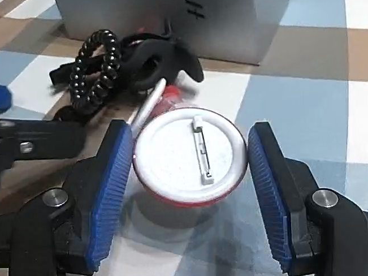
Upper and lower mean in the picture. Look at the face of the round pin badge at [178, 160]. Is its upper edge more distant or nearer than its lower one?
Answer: More distant
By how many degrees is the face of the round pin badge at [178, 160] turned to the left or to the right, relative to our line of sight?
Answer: Left by 1 degree
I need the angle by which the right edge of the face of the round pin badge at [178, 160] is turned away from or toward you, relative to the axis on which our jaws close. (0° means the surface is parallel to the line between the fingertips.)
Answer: 0 degrees
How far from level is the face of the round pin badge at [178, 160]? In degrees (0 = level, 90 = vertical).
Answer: 19 degrees
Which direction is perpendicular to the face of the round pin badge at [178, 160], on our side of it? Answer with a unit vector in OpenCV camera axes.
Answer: [-0.01, -0.44, -0.90]
